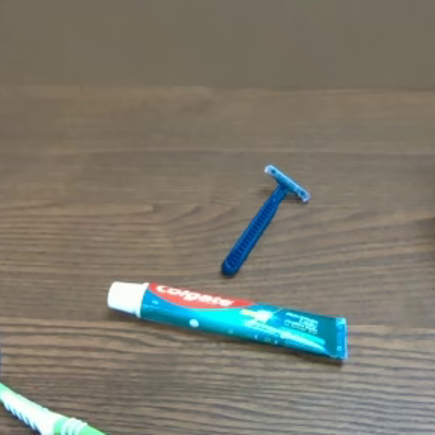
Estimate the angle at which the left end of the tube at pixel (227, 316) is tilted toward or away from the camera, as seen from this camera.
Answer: 6 degrees away.
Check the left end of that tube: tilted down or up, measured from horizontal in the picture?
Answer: Up.
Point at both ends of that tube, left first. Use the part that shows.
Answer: (108, 293) and (348, 340)
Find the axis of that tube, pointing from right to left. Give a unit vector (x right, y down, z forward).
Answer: (-0.97, -0.17, 0.15)
